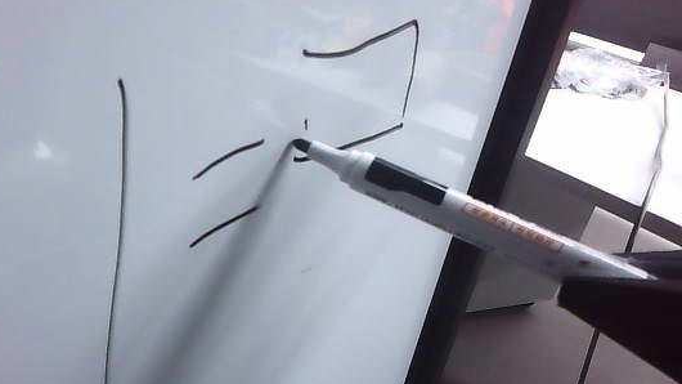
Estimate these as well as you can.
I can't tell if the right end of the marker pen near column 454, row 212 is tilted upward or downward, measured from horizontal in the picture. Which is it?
Down.

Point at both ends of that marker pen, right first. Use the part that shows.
column 645, row 294 and column 293, row 143

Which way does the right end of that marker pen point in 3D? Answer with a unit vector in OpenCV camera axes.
x=0.90, y=0.40, z=-0.18

